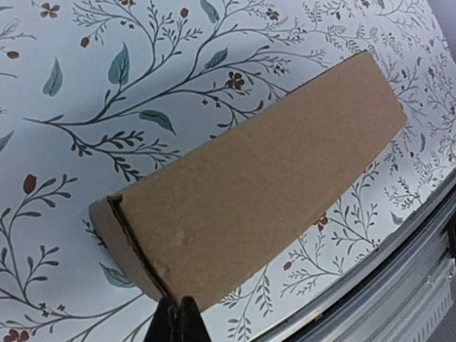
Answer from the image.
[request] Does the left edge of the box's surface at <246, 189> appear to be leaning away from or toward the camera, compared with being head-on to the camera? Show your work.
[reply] Normal (right, down, forward): x=0.45, y=-0.21, z=-0.87
Result: Toward the camera
